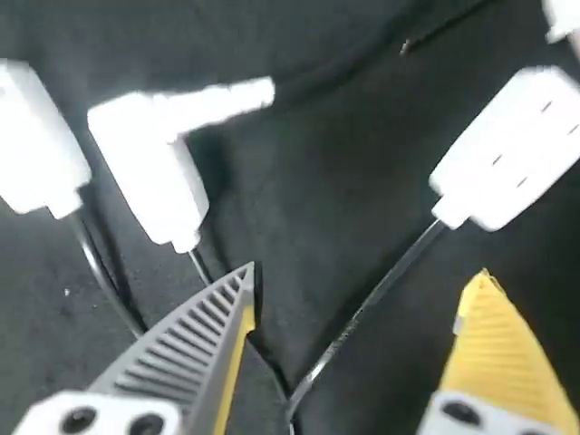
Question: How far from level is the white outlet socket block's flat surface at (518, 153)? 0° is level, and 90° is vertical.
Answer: 6 deg.

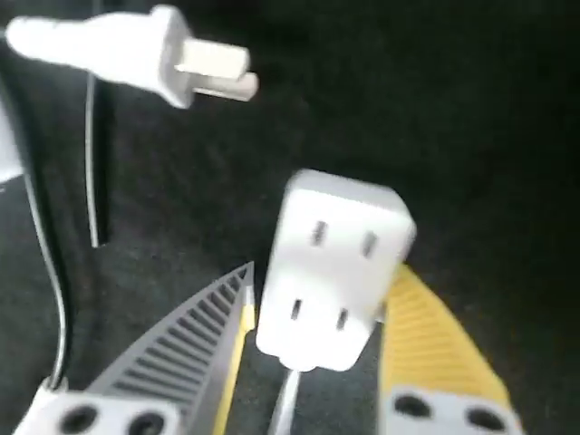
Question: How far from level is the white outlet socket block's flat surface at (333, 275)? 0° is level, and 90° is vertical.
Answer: 5 deg.

